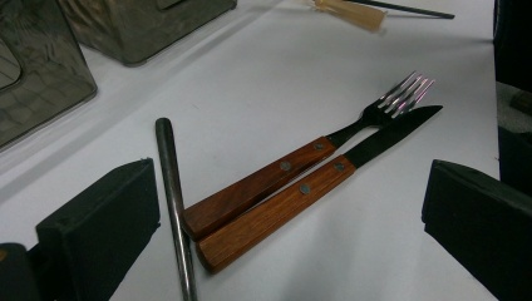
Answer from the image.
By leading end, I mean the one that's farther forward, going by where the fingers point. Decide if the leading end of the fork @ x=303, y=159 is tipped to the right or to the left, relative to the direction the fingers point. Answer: to the right
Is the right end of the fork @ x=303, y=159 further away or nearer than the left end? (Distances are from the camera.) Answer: further away
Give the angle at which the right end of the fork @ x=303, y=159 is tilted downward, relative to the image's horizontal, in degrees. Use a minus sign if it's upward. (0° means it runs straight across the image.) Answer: -31
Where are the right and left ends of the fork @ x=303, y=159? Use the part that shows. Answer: x=433, y=80 and x=185, y=230
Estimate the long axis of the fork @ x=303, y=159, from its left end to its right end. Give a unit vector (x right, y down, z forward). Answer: x=0.77, y=-0.41, z=0.50
